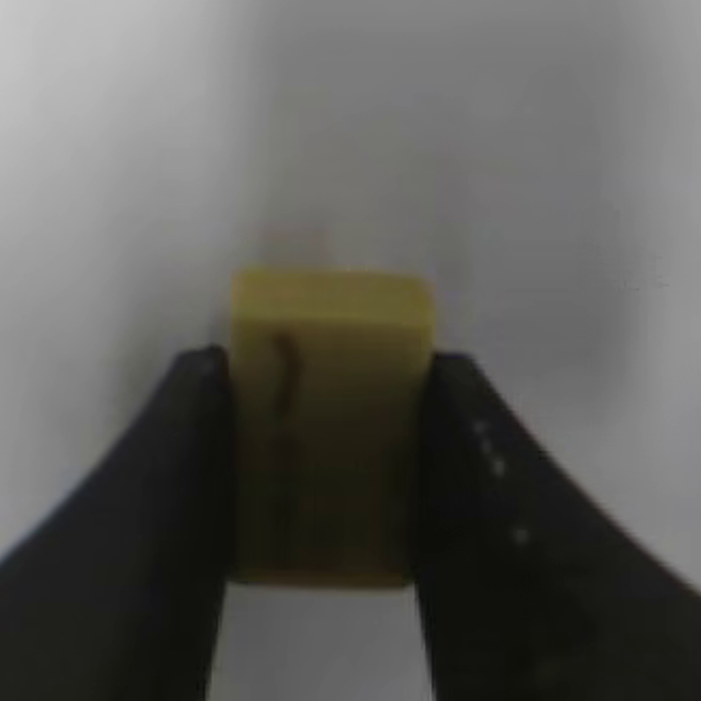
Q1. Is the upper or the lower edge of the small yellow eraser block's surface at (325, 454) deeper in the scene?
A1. the lower edge

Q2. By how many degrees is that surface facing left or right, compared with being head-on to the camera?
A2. 0 degrees

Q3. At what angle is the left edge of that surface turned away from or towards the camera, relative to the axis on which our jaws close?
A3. 1 degree away from the camera

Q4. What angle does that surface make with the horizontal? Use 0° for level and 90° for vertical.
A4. 8 degrees

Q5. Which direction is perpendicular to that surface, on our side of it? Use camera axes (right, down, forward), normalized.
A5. x=0.02, y=0.36, z=-0.93

